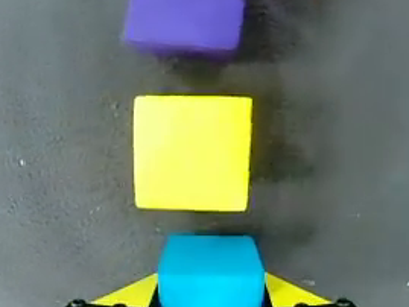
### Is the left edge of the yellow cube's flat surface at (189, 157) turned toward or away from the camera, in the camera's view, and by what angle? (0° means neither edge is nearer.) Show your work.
Normal (right, down, forward): [-0.06, 0.16, -0.99]
Result: Away by 6 deg.

